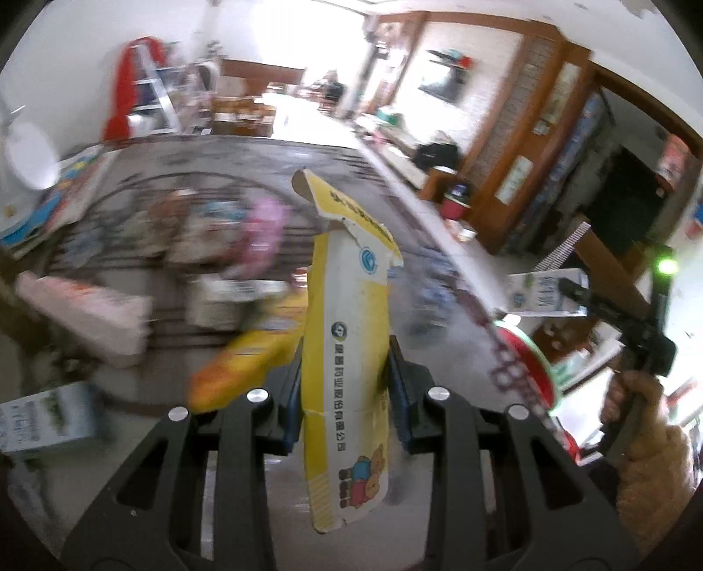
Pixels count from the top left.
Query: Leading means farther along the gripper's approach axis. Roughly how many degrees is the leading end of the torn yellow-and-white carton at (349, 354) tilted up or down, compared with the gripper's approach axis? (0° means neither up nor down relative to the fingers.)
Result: 58 degrees up
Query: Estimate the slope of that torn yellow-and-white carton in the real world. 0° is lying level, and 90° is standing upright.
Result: 28 degrees
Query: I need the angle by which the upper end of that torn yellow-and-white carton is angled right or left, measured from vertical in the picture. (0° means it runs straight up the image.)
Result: 1 degree right
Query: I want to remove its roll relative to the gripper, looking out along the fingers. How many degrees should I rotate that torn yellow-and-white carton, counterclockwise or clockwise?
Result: turn it 1 degree counterclockwise
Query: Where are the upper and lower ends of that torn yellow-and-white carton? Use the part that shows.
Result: (352, 170) and (346, 533)
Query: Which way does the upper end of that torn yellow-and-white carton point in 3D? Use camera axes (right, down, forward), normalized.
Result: x=0.01, y=-0.97, z=0.26
